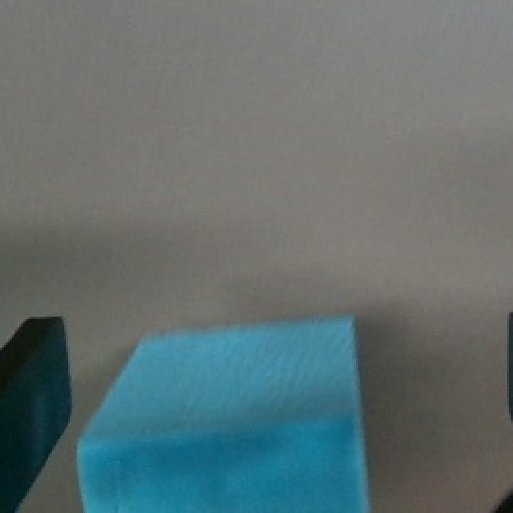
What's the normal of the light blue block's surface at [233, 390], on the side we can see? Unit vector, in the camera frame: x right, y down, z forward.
(-0.10, -0.96, -0.24)
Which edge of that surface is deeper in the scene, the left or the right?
The left edge
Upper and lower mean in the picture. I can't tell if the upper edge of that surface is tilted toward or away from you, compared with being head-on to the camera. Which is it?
Away from me
